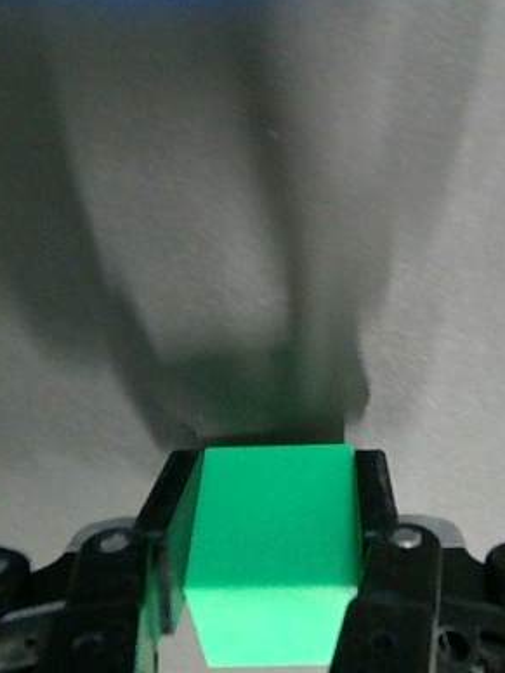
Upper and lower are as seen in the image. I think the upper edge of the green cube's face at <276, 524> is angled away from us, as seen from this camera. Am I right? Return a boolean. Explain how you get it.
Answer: Normal (right, down, forward): x=-0.06, y=-0.69, z=-0.72
Result: True
